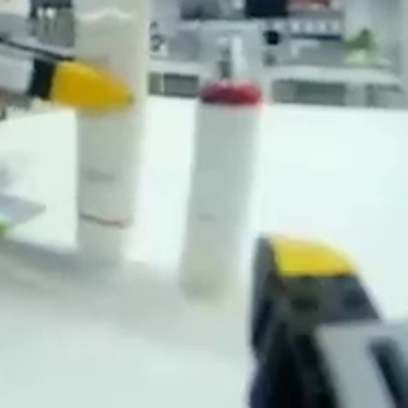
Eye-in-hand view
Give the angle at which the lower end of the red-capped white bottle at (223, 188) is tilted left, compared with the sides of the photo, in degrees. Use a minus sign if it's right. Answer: 6
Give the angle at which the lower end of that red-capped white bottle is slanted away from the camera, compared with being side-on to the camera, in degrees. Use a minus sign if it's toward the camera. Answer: 20
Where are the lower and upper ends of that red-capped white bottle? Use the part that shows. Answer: (207, 295) and (229, 79)
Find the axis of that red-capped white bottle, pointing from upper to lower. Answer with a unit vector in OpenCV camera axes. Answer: (-0.07, 0.93, 0.36)
